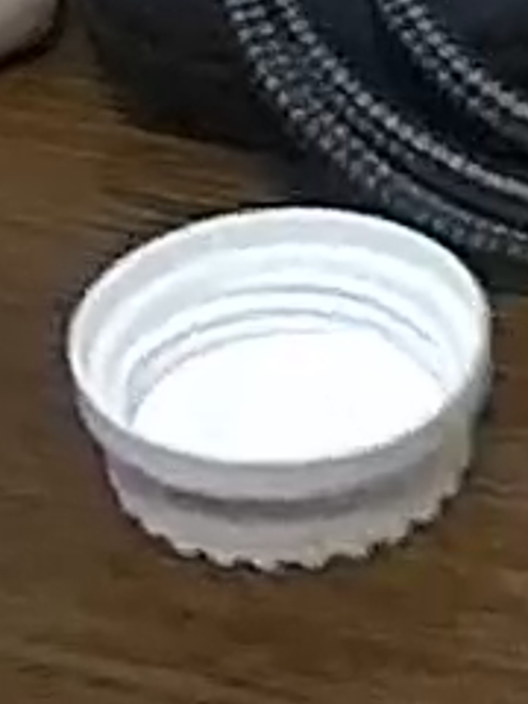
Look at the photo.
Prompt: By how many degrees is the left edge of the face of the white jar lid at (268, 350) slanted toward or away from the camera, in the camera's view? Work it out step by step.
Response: Normal (right, down, forward): (-0.09, -0.76, -0.64)
Result: 8 deg away

